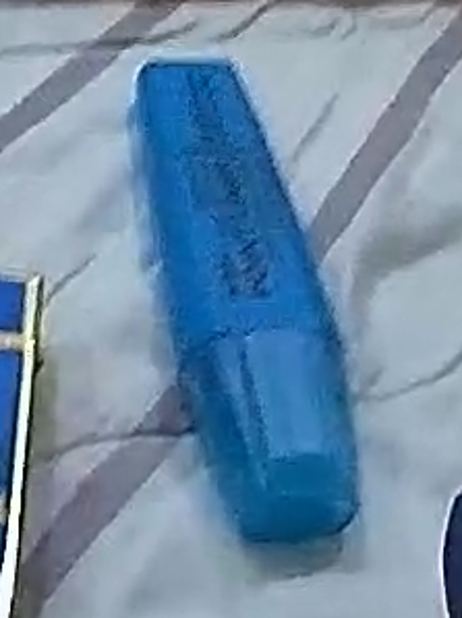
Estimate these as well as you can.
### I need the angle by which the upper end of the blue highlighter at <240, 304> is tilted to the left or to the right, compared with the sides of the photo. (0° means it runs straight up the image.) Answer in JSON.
{"direction": "left", "degrees": 16}

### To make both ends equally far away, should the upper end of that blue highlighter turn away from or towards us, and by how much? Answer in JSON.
{"turn": "towards", "degrees": 45}

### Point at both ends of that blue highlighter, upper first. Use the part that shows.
<165, 55> and <307, 553>

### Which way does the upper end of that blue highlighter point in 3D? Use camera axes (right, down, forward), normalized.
[-0.20, -0.71, 0.67]

